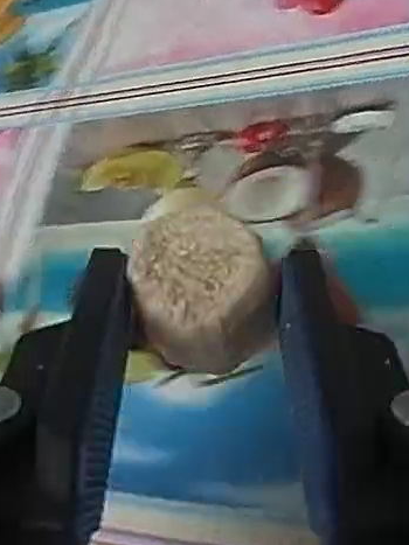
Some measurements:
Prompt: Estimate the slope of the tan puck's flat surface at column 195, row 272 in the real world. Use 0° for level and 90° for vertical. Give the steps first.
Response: Normal (right, down, forward): (-0.15, -0.41, -0.90)
Up: (-0.37, -0.50, -0.78)
Result: 15°

